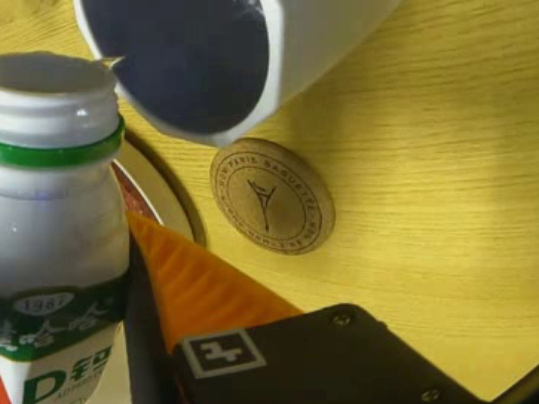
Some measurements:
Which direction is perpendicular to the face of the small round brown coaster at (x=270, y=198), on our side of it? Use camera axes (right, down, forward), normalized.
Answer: (-0.61, 0.51, -0.61)
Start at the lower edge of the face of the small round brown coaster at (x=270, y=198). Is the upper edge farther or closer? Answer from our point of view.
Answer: Closer
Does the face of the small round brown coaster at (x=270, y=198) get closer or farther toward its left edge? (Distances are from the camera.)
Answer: Farther
